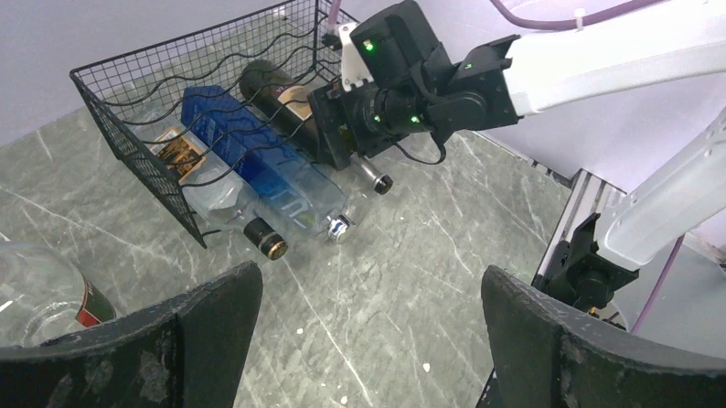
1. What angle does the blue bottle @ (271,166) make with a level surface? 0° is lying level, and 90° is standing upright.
4°.
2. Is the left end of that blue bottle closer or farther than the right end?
Farther.
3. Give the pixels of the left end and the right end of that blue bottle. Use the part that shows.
(187,88) and (344,234)
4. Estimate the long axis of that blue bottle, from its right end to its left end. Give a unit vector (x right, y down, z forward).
(-0.72, -0.65, 0.25)
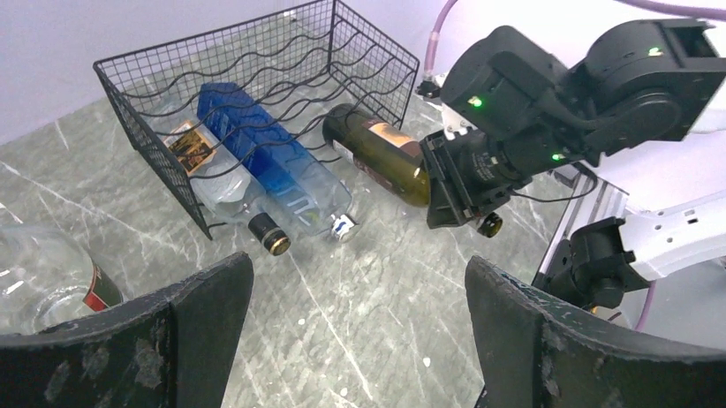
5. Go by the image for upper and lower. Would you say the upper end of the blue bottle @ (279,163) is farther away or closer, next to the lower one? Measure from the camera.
Farther away.
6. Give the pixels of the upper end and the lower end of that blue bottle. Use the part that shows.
(207,81) and (344,234)
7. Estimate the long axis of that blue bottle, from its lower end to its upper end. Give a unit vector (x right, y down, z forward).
(-0.66, -0.70, 0.28)
